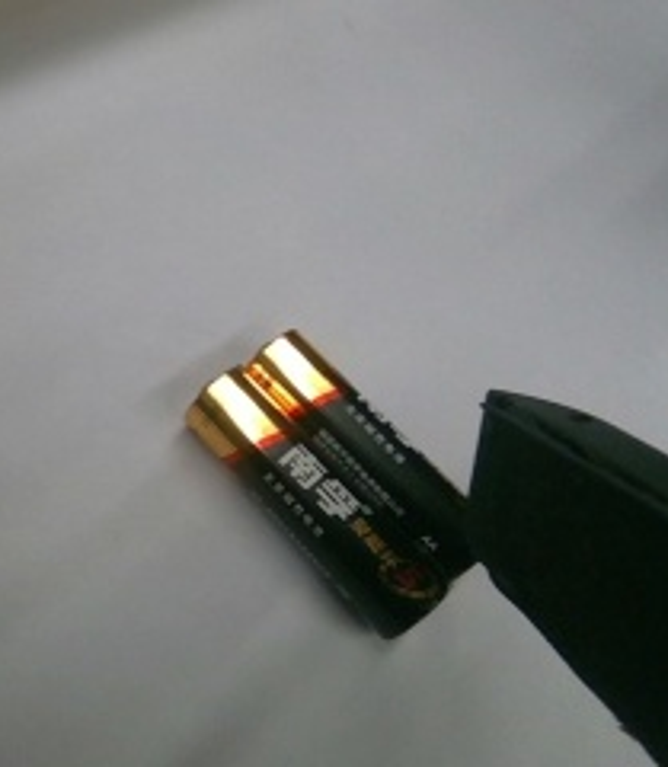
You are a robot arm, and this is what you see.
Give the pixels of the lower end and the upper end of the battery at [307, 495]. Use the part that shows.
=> [422, 617] and [205, 388]
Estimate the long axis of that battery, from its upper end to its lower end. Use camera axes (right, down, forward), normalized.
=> (0.70, 0.71, -0.11)
